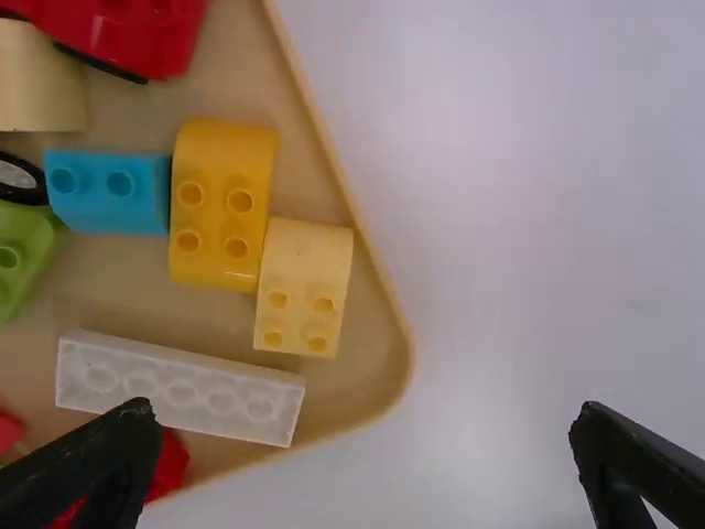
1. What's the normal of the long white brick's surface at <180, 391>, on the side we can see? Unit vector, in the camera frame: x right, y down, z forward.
x=0.05, y=0.30, z=-0.95
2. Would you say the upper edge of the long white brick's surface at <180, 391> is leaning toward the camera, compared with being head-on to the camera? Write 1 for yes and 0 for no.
1
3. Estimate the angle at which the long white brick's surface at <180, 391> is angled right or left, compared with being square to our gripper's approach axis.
4 degrees right.
